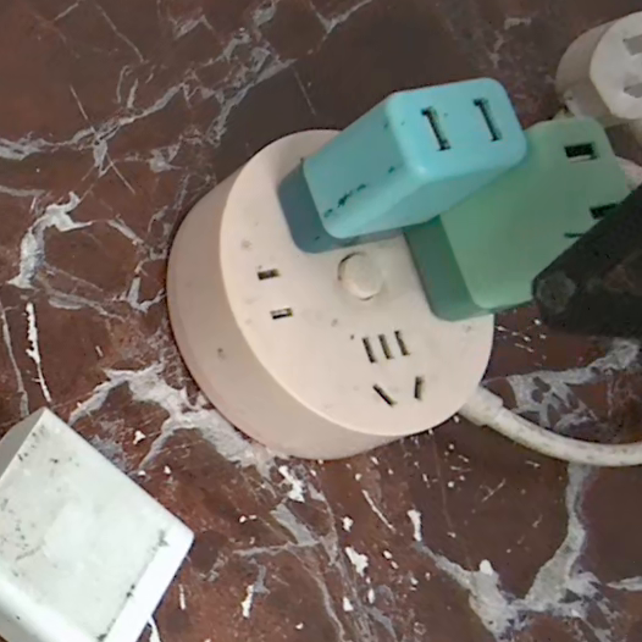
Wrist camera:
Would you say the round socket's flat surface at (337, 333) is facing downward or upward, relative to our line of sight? Up
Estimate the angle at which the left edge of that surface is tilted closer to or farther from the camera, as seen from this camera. 44 degrees closer
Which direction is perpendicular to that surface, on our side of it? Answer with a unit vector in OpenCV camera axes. x=0.64, y=-0.34, z=-0.69
